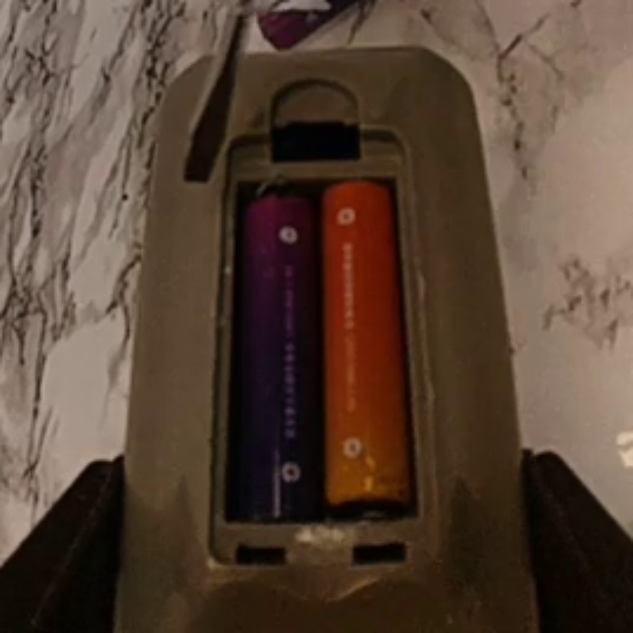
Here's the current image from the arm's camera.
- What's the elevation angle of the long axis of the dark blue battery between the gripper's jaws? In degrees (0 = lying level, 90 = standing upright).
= 4°
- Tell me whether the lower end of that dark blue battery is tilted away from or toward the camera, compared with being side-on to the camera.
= Toward the camera
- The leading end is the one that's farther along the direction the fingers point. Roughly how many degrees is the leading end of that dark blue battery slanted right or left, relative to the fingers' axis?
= 0°
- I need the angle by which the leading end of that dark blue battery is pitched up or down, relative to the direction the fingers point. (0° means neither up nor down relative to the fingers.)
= 29° up
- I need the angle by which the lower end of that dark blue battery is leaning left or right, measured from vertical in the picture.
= 1° left
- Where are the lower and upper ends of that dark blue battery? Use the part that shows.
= column 277, row 522 and column 281, row 194
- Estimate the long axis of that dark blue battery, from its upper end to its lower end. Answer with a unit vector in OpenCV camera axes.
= x=0.01, y=0.93, z=-0.36
